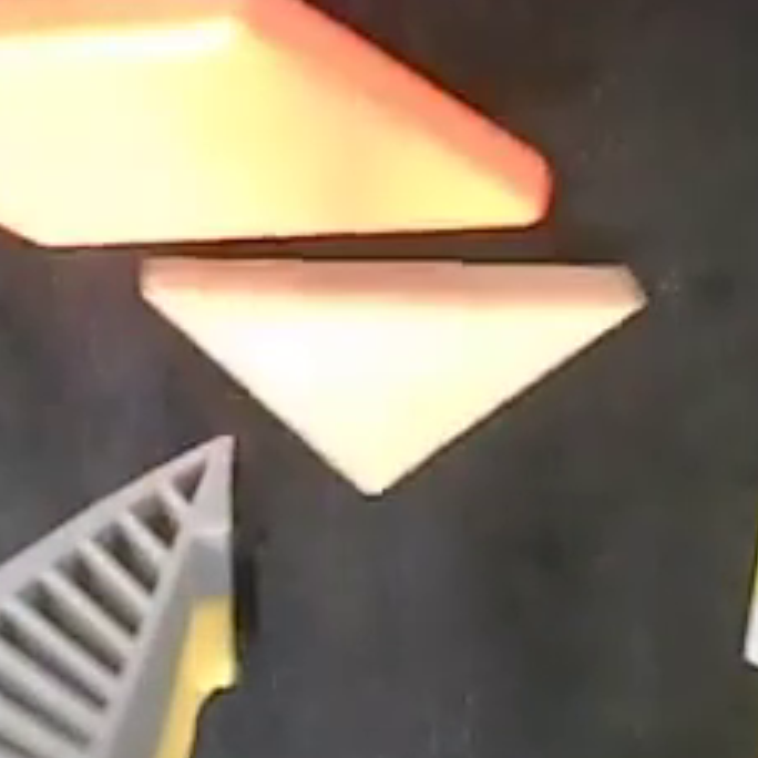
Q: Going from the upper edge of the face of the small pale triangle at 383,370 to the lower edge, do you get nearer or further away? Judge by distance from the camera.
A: Further away.
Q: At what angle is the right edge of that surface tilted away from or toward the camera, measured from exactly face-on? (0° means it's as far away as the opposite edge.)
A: 3° away.
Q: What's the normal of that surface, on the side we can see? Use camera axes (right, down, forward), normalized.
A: [0.04, 0.60, -0.80]
